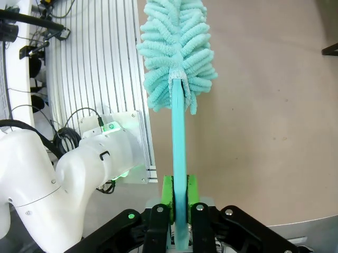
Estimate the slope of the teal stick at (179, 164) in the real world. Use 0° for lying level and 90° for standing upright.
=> 17°
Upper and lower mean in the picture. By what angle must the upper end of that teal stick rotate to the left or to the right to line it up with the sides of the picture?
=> turn it to the right by 2°
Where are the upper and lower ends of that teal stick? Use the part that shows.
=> (176, 79) and (181, 249)
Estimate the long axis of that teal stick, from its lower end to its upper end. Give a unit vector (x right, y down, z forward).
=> [-0.03, -0.99, 0.14]
